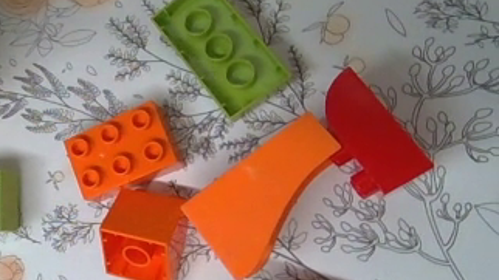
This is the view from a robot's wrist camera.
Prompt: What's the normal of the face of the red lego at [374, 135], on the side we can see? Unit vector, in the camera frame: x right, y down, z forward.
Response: x=-0.18, y=-0.11, z=-0.98

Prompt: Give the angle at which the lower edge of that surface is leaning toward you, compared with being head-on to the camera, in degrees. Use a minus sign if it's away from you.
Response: 6

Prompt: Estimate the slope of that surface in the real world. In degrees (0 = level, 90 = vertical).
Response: 4°.

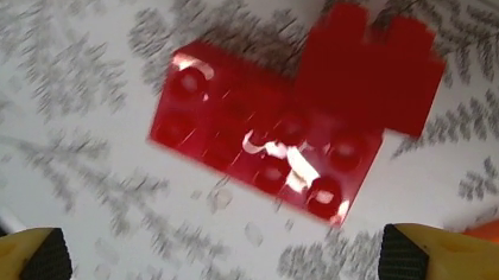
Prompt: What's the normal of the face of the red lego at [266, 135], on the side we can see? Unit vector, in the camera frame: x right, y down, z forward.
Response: x=-0.24, y=0.38, z=-0.89

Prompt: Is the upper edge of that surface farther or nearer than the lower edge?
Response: Nearer.

